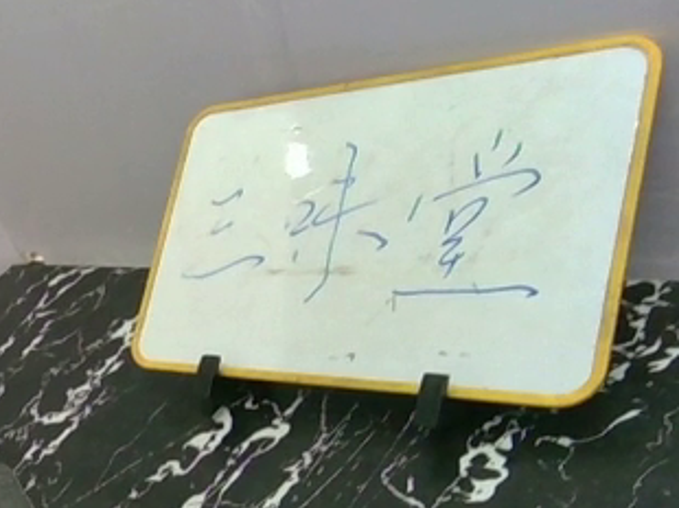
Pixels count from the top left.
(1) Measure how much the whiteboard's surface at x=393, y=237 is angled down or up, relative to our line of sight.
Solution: Up by 27 degrees
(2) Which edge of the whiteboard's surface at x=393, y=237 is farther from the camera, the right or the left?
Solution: Left
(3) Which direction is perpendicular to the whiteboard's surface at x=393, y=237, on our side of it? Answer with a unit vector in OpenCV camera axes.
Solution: x=-0.40, y=-0.41, z=-0.82
